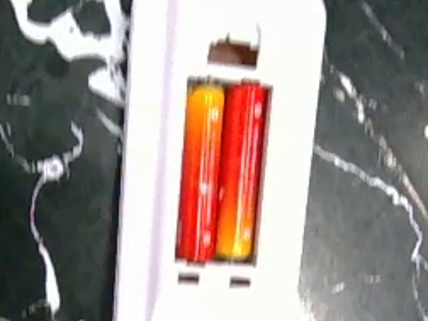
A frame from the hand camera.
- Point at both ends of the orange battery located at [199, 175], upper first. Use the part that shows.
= [205, 83] and [194, 261]
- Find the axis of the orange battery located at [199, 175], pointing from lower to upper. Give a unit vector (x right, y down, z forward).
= [0.06, -0.99, 0.09]
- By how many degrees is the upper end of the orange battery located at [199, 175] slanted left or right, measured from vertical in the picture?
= 4 degrees right
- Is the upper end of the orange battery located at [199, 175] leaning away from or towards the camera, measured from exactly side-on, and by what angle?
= 4 degrees away from the camera
